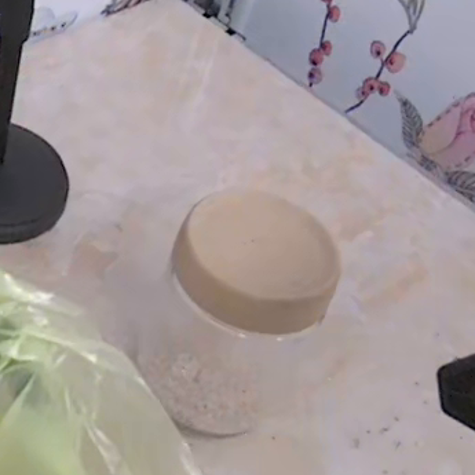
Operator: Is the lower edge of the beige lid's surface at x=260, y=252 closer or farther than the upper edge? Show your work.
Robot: Normal (right, down, forward): [0.33, -0.71, -0.62]
Result: Closer
